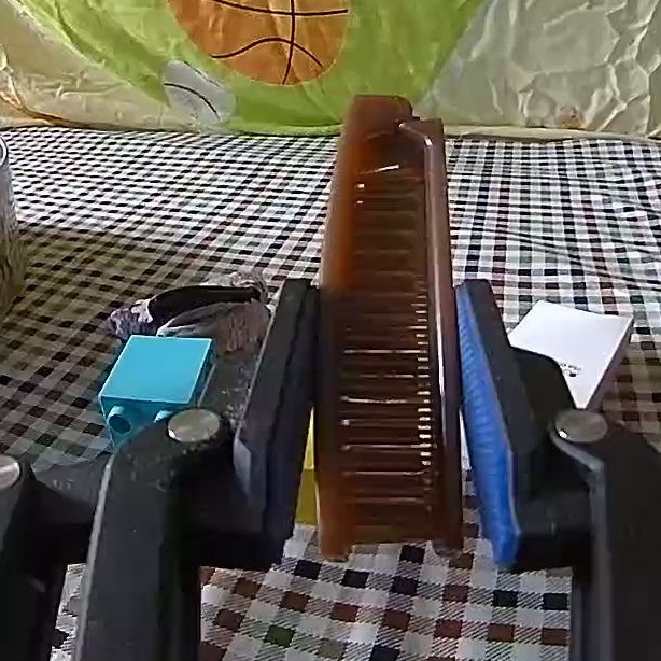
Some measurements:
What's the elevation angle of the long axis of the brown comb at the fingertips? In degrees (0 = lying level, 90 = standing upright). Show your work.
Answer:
Ends: upper (390, 96); lower (384, 558)
Axis, lower to upper (right, down, forward): x=0.05, y=-0.93, z=0.37
Up: x=-0.04, y=-0.84, z=-0.54
Result: 35 degrees
